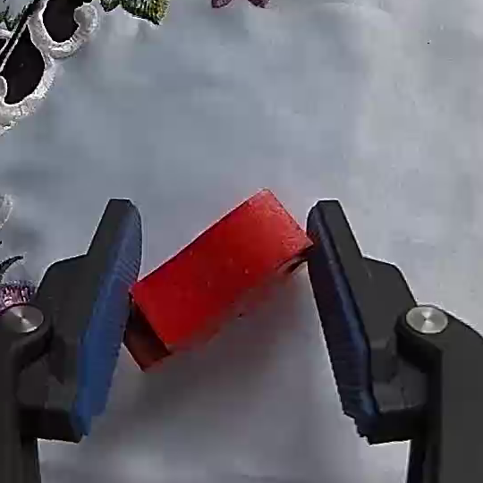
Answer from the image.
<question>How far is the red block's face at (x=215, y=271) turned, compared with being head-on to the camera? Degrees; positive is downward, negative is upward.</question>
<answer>0</answer>
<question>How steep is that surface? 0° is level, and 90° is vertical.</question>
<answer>9 degrees</answer>
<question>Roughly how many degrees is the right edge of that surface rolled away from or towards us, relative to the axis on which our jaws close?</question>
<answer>towards by 4 degrees</answer>
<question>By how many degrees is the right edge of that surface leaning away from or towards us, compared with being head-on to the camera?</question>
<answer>towards by 5 degrees</answer>
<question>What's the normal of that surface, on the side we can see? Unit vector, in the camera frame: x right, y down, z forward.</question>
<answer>(-0.03, -0.05, -1.00)</answer>
